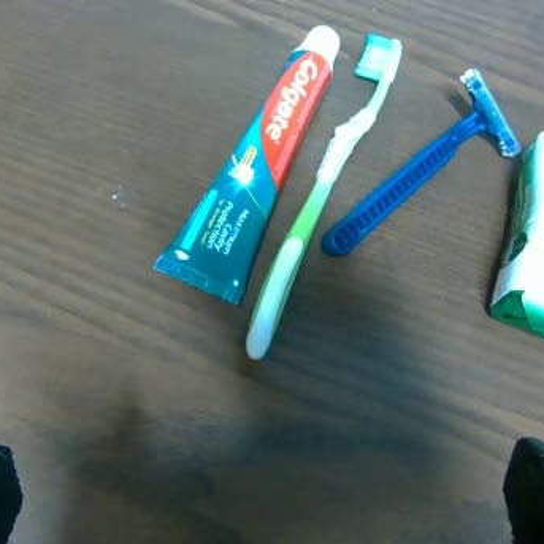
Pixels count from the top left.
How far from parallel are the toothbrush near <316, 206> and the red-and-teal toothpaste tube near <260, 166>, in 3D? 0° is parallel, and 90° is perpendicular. 8 degrees
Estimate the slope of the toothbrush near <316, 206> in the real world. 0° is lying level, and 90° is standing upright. 1 degree
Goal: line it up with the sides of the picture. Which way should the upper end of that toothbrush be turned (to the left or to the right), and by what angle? turn it left by 27 degrees
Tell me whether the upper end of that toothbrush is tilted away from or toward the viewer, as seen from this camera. away
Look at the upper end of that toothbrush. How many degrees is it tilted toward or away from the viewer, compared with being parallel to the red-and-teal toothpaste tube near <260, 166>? away by 7 degrees
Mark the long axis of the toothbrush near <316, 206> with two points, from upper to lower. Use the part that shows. <399, 41> and <241, 353>
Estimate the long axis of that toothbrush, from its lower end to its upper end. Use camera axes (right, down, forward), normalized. x=0.40, y=-0.77, z=0.49
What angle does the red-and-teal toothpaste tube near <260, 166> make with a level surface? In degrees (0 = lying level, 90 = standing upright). 7 degrees
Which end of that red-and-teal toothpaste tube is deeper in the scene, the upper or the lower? upper
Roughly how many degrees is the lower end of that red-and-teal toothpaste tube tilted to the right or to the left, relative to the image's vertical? left by 27 degrees
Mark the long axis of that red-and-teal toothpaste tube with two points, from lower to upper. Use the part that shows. <196, 290> and <331, 28>
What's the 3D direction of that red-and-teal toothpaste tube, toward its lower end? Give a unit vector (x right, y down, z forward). x=-0.39, y=0.84, z=-0.38
